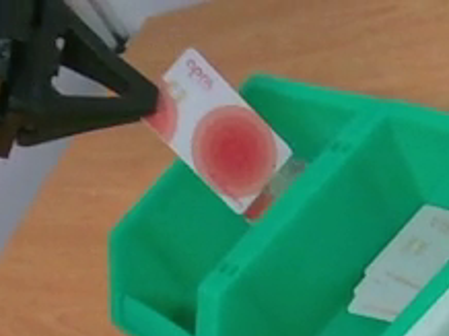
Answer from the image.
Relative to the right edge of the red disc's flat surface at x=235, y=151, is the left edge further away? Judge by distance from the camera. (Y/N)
N
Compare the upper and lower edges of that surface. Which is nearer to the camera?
Lower
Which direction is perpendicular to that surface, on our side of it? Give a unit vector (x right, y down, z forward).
(0.37, -0.26, -0.89)
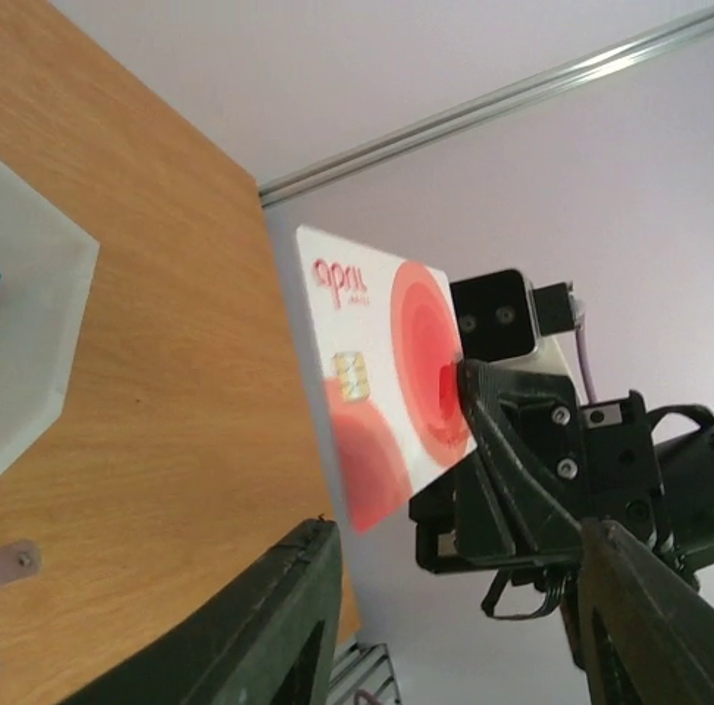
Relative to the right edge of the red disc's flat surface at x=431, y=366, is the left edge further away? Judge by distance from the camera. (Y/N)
N
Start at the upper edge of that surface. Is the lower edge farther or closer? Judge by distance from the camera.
Closer
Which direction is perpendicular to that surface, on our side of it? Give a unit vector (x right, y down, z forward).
(0.88, -0.18, -0.43)
